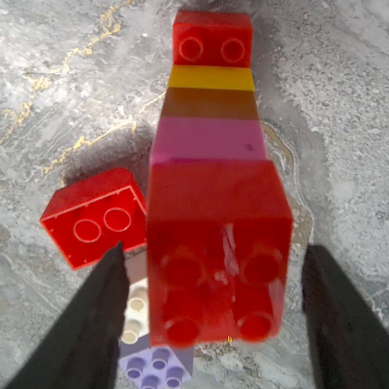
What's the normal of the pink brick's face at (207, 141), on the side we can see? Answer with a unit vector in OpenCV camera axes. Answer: (0.03, -0.74, -0.67)
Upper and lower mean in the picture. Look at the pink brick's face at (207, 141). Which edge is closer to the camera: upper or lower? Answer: lower
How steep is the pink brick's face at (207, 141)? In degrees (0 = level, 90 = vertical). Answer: 88°
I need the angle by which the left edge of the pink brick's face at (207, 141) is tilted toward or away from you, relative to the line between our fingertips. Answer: toward by 3°
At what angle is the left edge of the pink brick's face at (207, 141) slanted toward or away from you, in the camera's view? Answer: toward by 5°
